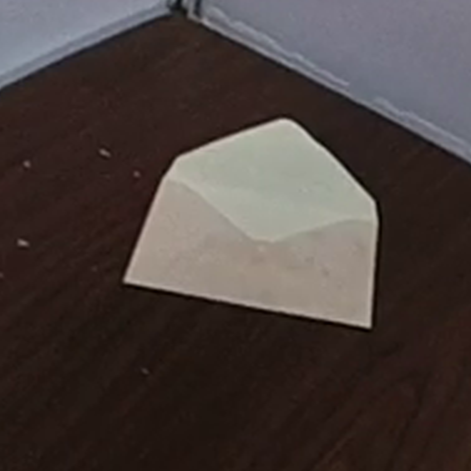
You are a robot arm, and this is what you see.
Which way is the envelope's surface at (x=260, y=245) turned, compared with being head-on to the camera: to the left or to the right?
Right
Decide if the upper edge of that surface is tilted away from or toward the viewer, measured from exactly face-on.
Away
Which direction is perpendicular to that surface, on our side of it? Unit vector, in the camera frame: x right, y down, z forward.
x=0.12, y=-0.75, z=-0.66
